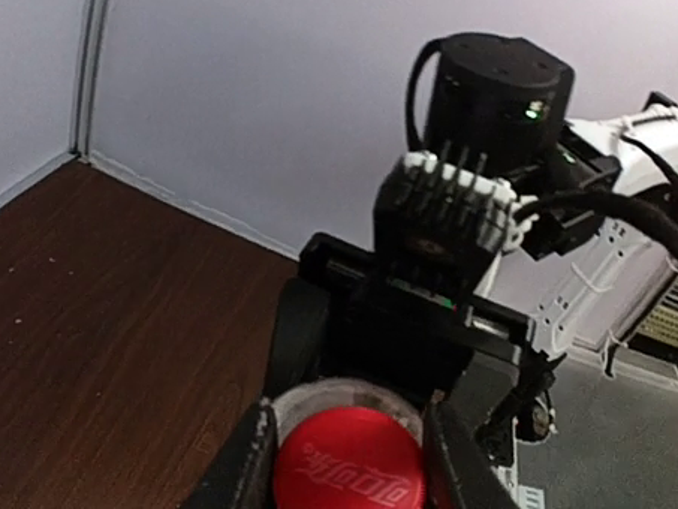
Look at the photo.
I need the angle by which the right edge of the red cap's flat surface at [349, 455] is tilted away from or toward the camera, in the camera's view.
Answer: 0°.
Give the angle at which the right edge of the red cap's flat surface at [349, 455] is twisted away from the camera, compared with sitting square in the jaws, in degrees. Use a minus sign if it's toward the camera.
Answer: 0
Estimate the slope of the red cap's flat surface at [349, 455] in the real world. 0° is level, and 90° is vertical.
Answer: 24°.
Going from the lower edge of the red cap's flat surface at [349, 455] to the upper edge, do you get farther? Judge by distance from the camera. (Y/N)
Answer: Y
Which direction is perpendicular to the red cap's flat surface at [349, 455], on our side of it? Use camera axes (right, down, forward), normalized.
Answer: x=-0.02, y=-0.60, z=-0.80
